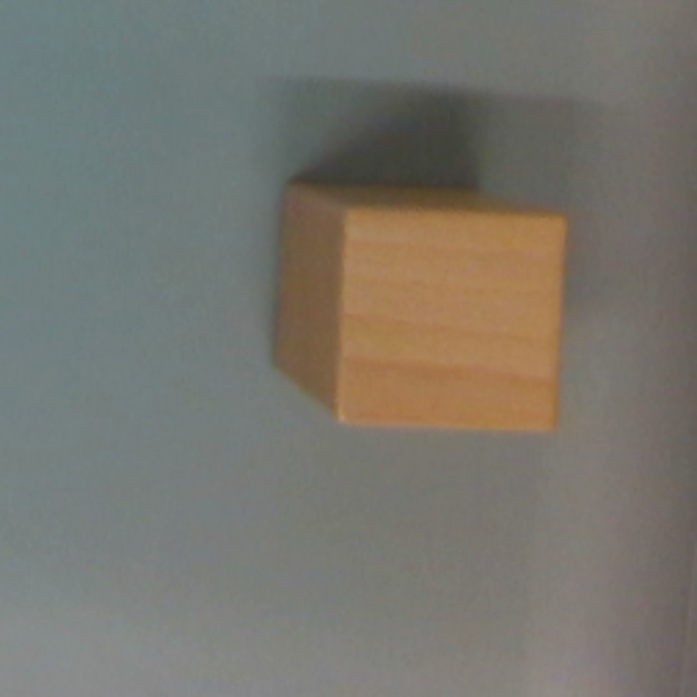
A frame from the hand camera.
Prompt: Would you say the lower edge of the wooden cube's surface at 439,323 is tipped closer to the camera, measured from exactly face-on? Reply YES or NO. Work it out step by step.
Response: Normal (right, down, forward): x=0.29, y=0.21, z=-0.93
Result: NO

